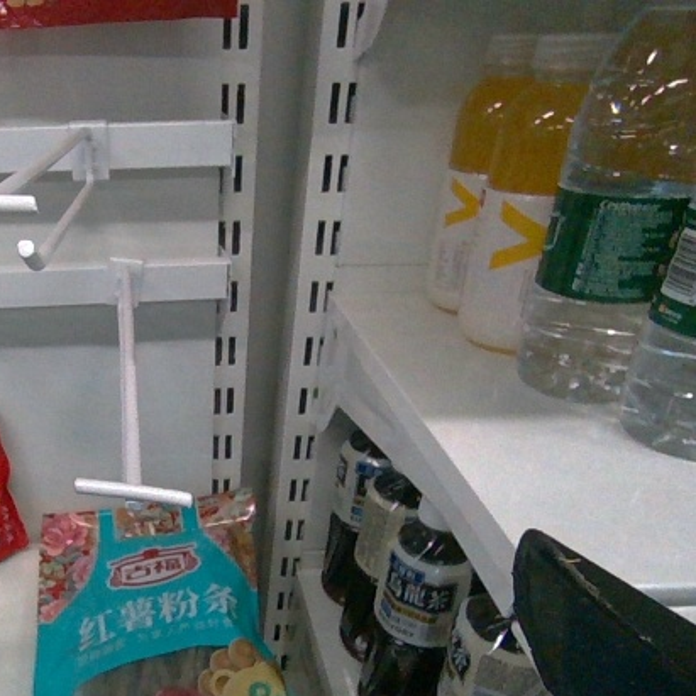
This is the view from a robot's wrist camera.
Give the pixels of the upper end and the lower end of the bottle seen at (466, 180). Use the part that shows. (503, 34) and (434, 308)
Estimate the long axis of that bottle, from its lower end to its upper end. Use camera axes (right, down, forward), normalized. x=0.15, y=-0.89, z=-0.42
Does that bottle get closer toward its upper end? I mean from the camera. yes
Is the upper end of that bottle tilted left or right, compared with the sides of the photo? right
